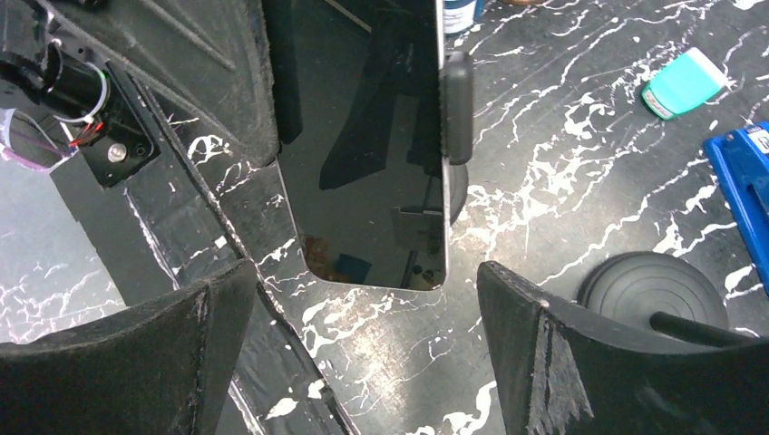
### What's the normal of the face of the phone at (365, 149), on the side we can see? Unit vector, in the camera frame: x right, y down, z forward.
x=-0.22, y=0.52, z=-0.82

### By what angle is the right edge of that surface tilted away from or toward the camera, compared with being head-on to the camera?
Toward by 17°

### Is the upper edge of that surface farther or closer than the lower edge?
Closer

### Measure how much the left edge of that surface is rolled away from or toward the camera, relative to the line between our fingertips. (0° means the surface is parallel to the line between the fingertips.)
Away by 14°

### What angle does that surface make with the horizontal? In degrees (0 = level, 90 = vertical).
40°

